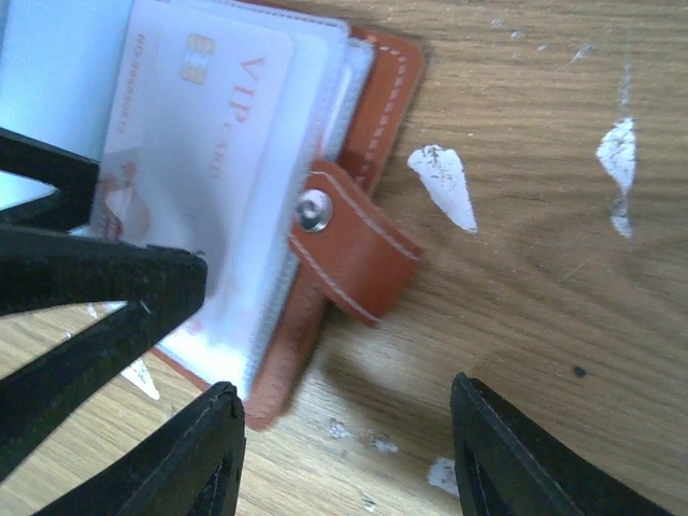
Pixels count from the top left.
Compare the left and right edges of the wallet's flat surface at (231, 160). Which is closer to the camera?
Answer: the right edge
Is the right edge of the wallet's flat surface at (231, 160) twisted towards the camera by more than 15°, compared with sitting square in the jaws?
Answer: yes
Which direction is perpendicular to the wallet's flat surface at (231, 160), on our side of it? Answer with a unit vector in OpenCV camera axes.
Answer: [-0.41, 0.09, -0.91]
